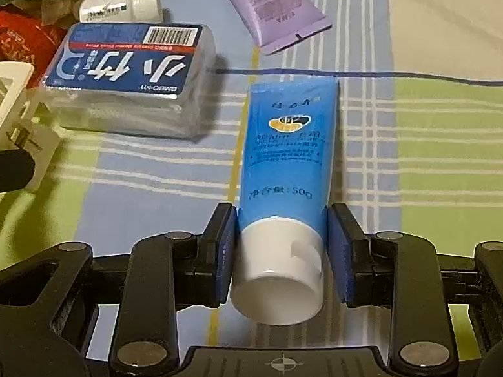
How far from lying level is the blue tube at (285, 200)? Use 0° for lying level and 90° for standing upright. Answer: 20 deg
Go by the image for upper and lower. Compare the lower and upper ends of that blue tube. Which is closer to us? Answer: lower
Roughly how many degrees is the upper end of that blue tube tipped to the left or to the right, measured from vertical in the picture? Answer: 6 deg right
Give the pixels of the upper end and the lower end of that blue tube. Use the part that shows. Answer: (299, 75) and (271, 324)
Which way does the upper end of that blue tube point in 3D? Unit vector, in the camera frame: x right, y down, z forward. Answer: x=0.13, y=-0.69, z=0.71
